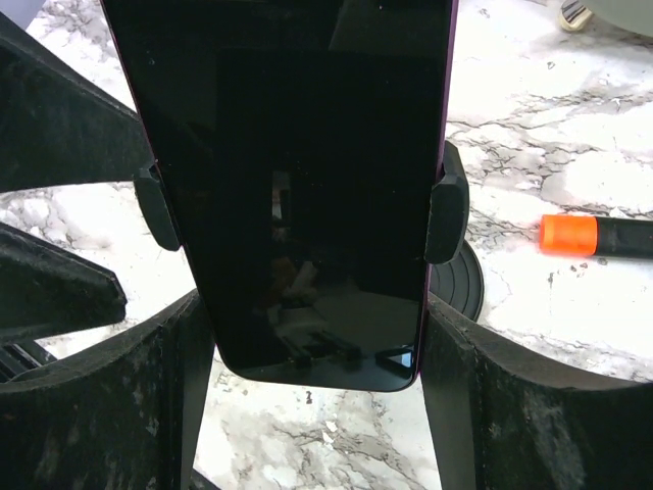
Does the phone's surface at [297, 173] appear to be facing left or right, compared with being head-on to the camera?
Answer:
Left.
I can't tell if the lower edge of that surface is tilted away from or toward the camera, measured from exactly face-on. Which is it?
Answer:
Away from the camera.
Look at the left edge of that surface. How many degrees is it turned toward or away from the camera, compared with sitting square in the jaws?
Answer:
Away from the camera by 7°.
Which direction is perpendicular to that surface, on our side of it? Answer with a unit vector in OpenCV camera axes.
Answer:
(-0.13, 0.58, -0.81)
